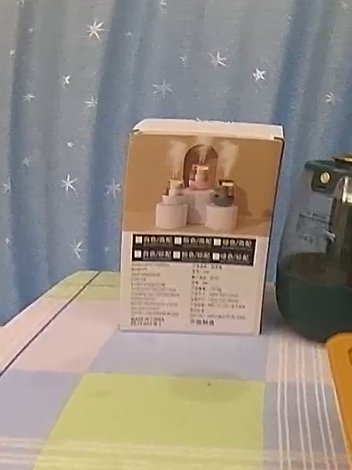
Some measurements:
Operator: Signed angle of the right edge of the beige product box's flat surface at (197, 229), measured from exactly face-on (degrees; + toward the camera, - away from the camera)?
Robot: 6
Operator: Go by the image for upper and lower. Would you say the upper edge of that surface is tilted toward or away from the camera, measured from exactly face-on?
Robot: toward
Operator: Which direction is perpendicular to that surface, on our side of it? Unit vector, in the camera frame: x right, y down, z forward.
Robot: (-0.13, 0.20, -0.97)
